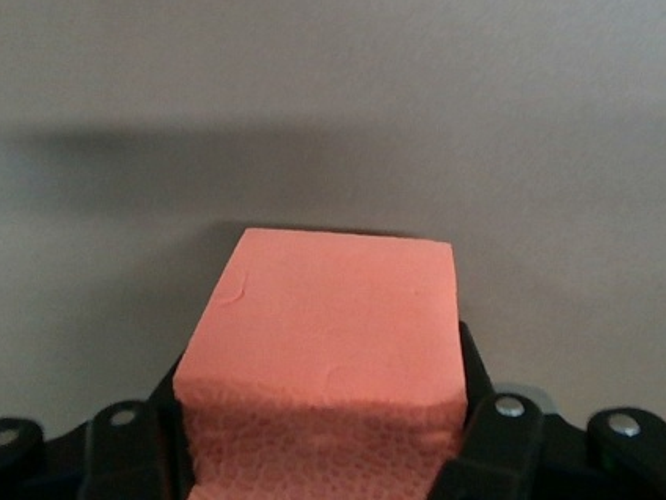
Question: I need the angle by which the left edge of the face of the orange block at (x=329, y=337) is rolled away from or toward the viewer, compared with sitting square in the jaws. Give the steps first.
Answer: Normal (right, down, forward): (0.02, -0.86, -0.50)
Line between the fingertips: (1.00, -0.01, -0.06)
Result: toward by 3 degrees

